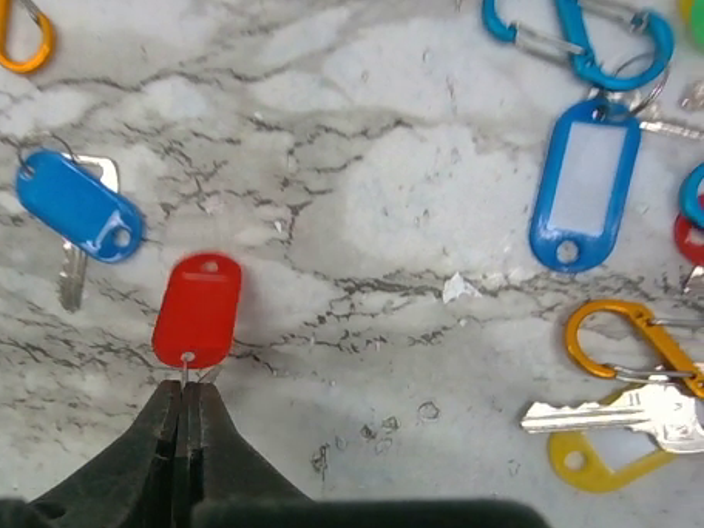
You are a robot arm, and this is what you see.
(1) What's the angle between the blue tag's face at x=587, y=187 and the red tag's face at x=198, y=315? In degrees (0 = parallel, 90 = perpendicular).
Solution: 48°.
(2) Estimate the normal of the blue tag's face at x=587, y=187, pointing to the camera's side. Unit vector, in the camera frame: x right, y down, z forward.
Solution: [-0.06, -0.05, -1.00]
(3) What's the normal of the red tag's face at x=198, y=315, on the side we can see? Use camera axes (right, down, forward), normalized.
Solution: [0.37, -0.65, -0.67]
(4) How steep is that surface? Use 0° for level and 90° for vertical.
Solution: 46°.
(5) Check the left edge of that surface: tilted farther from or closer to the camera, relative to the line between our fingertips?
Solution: Closer.
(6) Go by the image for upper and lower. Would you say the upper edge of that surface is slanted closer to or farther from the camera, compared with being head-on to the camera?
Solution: Farther.
